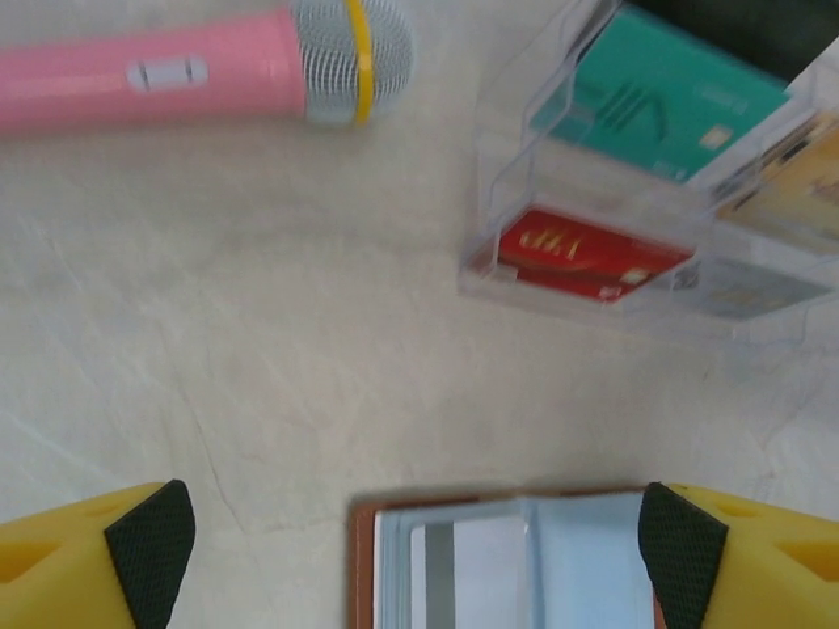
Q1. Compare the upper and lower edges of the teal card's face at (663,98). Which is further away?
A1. the lower edge

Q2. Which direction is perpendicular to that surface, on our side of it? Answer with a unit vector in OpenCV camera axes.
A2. [0.06, 0.86, -0.51]

